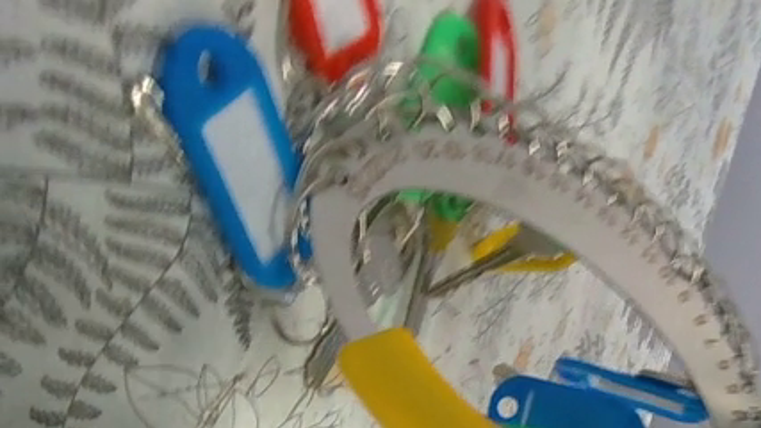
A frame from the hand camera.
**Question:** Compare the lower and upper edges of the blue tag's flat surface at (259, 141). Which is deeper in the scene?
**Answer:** The lower edge

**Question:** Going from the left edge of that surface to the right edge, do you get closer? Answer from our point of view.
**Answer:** No

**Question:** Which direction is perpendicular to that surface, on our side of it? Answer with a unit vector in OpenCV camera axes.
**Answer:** x=0.83, y=0.15, z=-0.54

